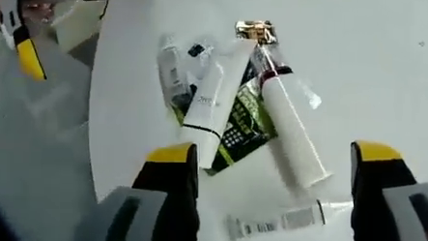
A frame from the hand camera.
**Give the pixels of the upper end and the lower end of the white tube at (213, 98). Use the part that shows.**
(240, 34) and (190, 163)

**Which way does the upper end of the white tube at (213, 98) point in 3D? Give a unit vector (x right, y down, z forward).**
[0.30, -0.84, 0.45]

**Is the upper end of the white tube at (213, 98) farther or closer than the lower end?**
Farther.

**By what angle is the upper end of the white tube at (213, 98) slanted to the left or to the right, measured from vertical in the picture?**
21 deg right.

